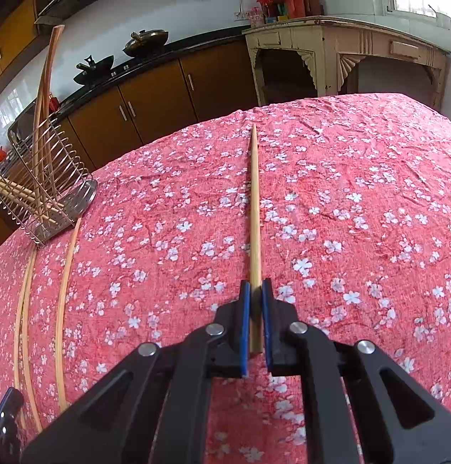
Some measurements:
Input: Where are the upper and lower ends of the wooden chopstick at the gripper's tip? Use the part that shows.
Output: x=254, y=124 and x=256, y=354
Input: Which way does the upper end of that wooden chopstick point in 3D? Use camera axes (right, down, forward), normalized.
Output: x=0.08, y=-0.76, z=0.64
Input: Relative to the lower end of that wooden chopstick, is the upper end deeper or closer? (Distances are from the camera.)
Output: deeper
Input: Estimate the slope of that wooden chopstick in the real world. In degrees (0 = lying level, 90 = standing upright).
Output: 2 degrees
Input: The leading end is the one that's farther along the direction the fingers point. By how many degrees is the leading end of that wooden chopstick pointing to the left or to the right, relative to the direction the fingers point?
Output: 1 degree left
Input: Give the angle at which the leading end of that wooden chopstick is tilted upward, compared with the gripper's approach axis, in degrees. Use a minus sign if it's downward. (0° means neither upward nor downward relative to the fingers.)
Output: 35
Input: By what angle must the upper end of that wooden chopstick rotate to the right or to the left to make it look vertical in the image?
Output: turn it 1 degree right
